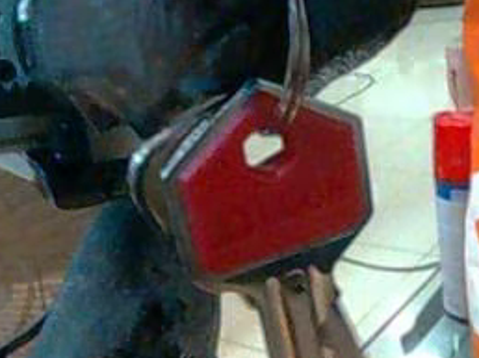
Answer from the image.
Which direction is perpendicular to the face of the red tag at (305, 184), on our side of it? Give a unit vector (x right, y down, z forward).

(0.55, 0.22, -0.80)

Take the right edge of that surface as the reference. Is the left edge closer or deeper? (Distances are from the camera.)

closer

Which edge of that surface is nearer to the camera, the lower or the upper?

the upper edge

